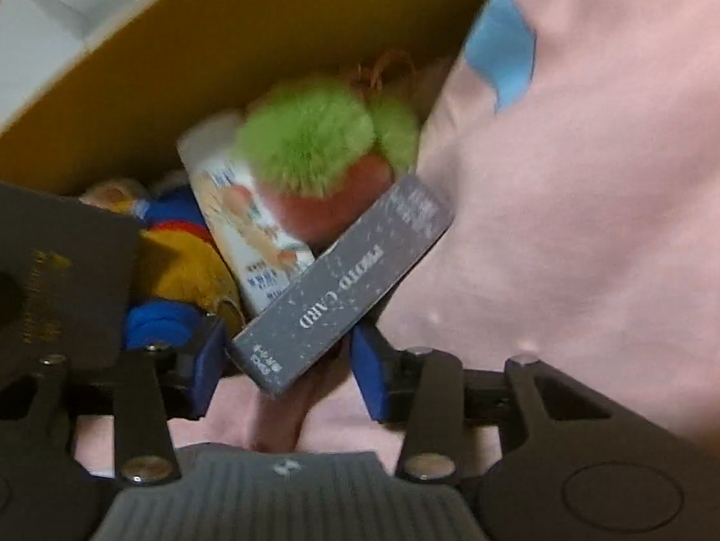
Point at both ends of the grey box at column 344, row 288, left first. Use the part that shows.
column 249, row 376 and column 435, row 196

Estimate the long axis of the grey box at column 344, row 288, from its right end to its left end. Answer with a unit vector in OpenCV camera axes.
(-0.66, 0.65, -0.38)

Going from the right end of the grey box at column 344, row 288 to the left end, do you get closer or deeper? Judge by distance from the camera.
Closer.

